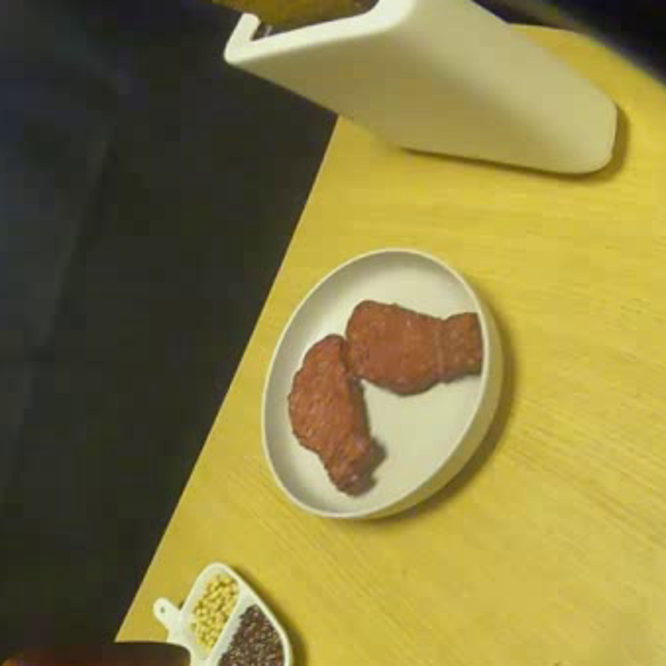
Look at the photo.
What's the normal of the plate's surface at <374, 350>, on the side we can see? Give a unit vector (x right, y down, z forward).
[-0.72, -0.35, -0.60]
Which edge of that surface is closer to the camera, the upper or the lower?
The lower edge
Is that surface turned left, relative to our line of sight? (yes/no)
Yes
